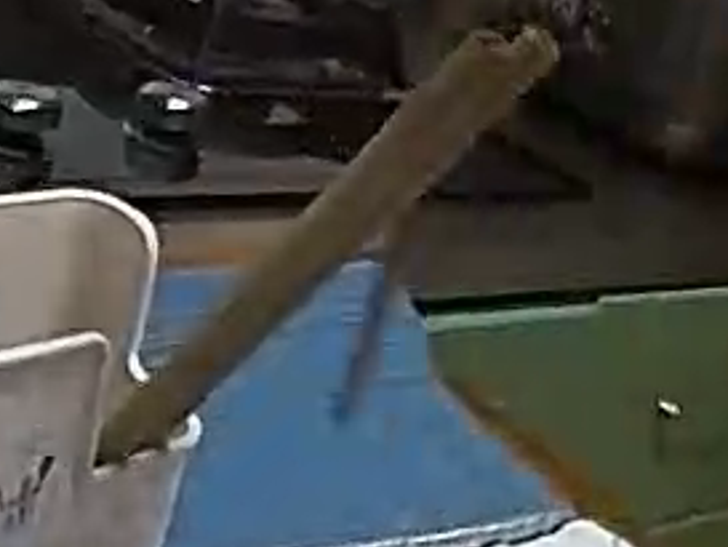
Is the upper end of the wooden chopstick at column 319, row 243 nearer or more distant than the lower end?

nearer

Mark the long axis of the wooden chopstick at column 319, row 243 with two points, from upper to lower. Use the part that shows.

column 533, row 23 and column 99, row 460

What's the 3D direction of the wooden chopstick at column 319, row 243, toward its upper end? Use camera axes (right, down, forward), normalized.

x=0.60, y=-0.56, z=-0.57

